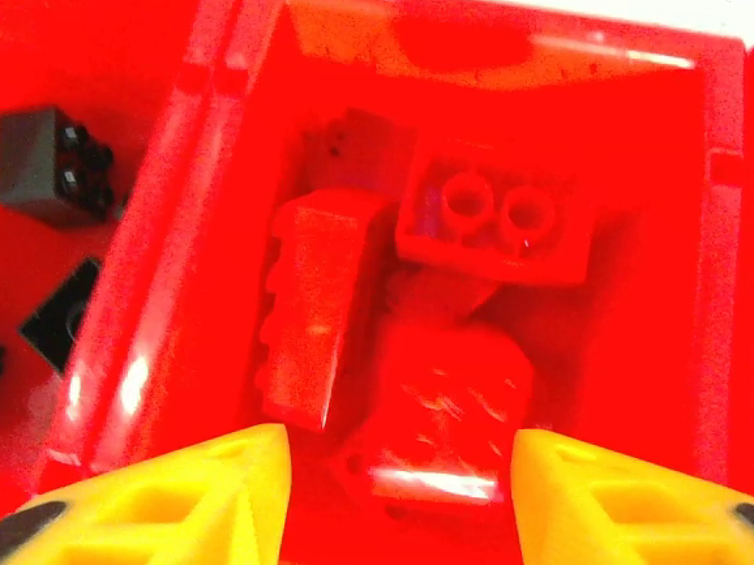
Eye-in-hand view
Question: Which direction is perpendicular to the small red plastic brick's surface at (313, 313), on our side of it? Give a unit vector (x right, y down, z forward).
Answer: (-0.17, 0.05, -0.98)

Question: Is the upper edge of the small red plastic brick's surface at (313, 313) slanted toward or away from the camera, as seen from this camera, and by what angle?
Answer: 6° toward the camera.

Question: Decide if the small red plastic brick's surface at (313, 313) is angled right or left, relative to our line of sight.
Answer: Left.

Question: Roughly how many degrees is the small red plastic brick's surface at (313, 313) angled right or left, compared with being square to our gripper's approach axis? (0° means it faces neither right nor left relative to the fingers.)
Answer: 7° left.

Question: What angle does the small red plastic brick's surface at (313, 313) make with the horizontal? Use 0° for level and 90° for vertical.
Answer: 16°.

